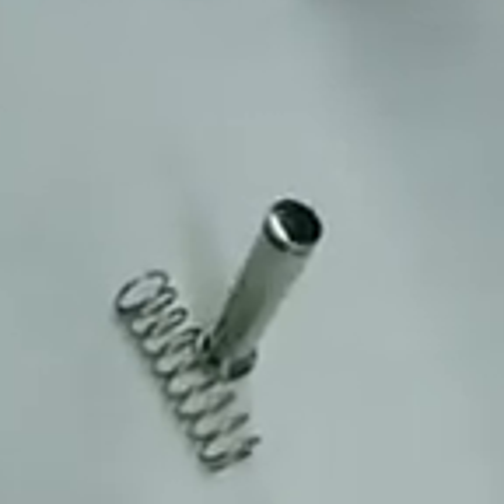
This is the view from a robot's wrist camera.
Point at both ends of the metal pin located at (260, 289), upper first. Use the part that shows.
(303, 203) and (216, 374)

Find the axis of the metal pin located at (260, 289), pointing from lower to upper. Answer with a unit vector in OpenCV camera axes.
x=0.27, y=-0.58, z=-0.77

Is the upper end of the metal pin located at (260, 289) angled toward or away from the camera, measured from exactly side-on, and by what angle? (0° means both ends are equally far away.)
Toward by 54 degrees

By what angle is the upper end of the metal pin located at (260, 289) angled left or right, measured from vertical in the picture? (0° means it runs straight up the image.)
Right by 27 degrees

